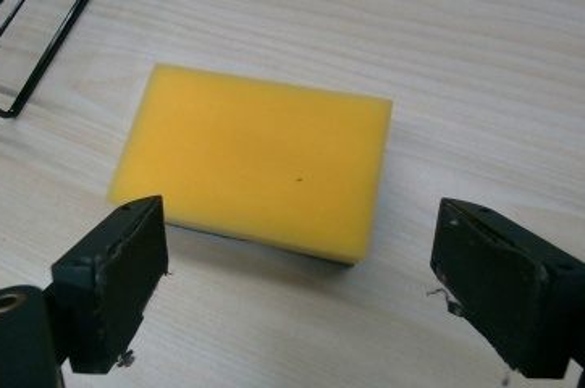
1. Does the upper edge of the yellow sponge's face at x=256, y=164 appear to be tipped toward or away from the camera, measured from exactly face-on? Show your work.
Normal (right, down, forward): [-0.03, -0.28, -0.96]
Result: away
